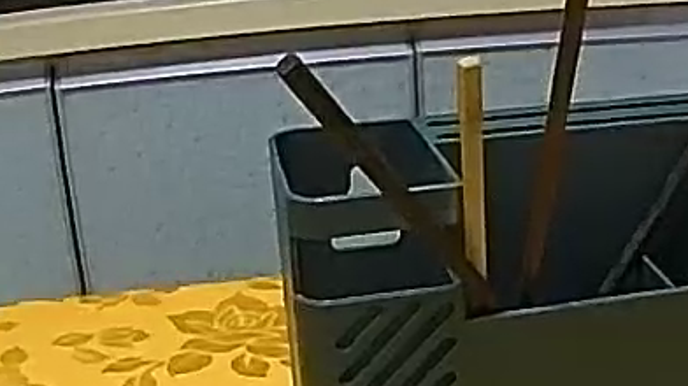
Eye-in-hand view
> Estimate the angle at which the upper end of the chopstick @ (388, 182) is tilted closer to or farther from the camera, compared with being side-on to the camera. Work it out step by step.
Ends: upper (282, 58); lower (493, 306)
Axis, lower to upper (right, down, forward): (-0.52, -0.58, -0.63)
Result: 41 degrees closer.
